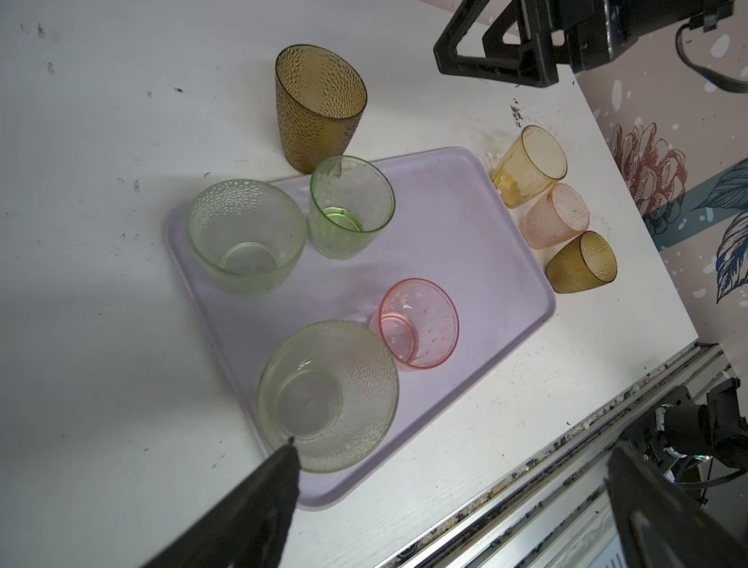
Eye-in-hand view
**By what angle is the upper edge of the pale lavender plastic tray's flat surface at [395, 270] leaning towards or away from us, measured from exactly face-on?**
Away from us by 24°

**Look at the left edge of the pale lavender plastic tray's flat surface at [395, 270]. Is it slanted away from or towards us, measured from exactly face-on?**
Towards us

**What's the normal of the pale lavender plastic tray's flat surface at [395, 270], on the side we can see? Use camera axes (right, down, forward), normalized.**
(0.27, -0.34, -0.90)

